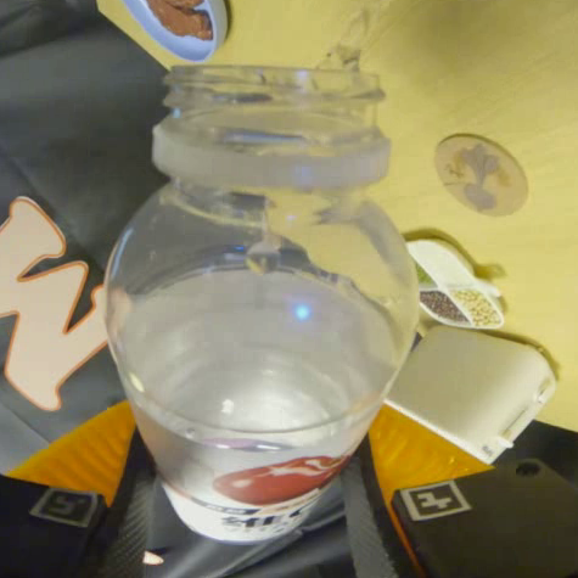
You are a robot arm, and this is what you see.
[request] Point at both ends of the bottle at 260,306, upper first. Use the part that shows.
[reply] 270,65 and 246,542
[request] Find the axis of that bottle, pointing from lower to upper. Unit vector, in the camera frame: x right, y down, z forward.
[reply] x=0.05, y=-0.96, z=-0.28
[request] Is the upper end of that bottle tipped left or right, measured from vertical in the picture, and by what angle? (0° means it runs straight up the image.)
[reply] Right by 3 deg.
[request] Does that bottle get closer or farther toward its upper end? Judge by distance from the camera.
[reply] Closer.
